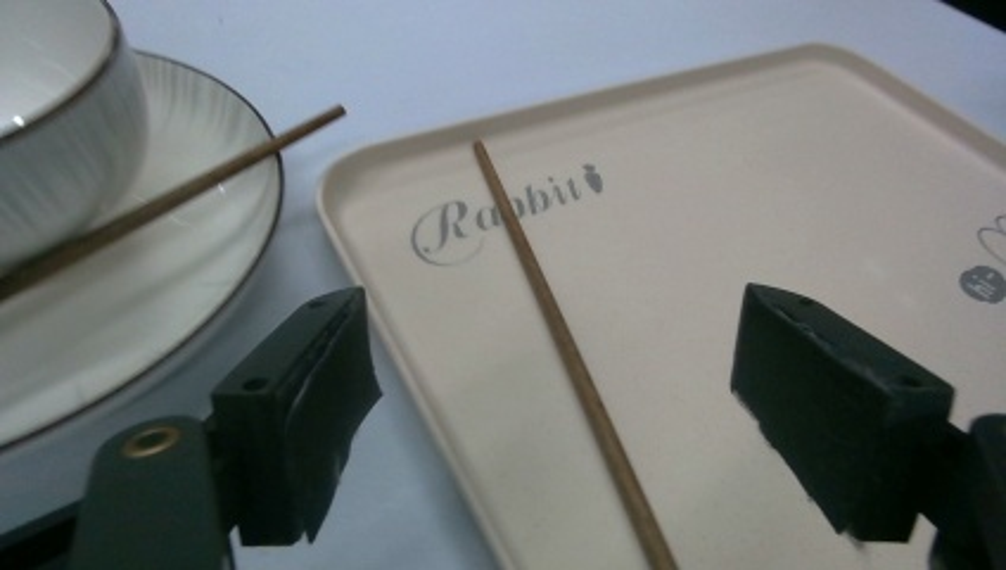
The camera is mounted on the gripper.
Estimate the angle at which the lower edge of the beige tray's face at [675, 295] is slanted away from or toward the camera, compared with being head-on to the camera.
39° toward
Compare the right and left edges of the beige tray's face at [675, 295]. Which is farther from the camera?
right
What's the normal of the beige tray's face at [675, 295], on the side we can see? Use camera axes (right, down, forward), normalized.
[0.14, -0.59, -0.80]
